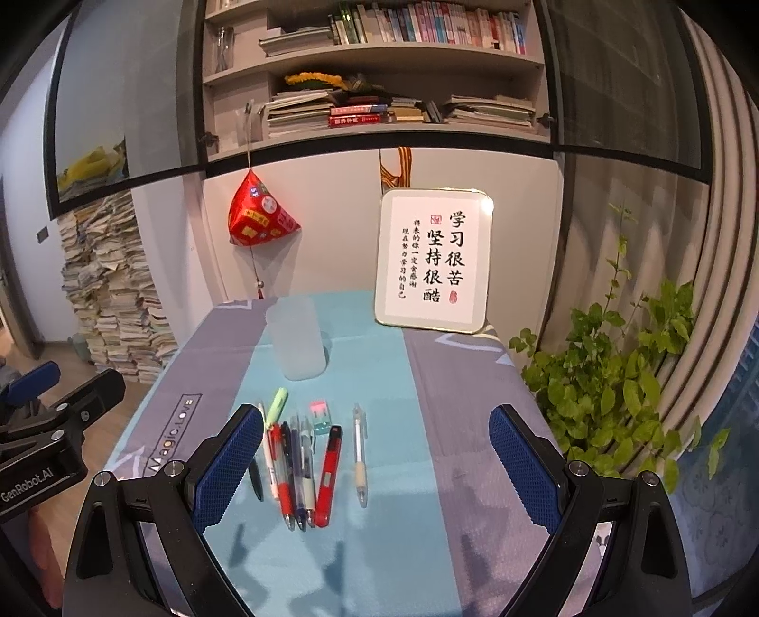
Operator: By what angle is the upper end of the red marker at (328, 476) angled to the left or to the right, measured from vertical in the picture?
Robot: 10° to the right
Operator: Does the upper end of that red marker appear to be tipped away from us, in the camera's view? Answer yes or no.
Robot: yes
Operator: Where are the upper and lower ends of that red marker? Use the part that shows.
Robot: (338, 425) and (319, 527)
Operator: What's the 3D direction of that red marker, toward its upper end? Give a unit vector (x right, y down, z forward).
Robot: [0.05, -0.51, 0.86]
